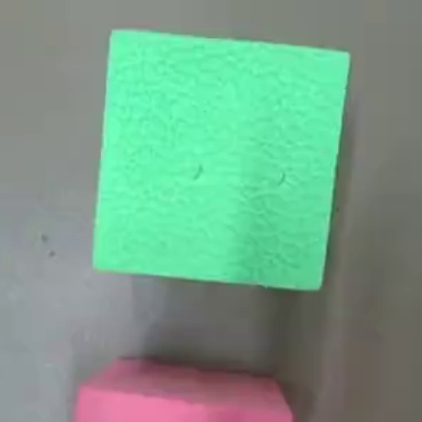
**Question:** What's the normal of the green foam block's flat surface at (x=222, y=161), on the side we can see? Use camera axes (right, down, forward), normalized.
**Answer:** [0.03, -0.13, -0.99]

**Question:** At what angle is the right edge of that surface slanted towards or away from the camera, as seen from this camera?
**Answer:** Away by 3 degrees.

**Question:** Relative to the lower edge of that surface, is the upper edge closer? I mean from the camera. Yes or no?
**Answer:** No.

